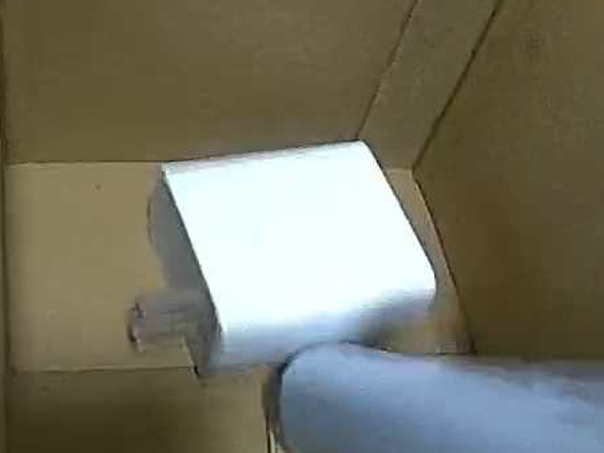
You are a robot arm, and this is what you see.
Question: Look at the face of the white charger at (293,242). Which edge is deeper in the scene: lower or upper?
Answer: Upper.

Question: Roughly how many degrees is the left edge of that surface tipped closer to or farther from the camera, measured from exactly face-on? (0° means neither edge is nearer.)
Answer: 18° closer.

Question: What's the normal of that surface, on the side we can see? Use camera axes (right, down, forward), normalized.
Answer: (0.27, -0.57, -0.78)

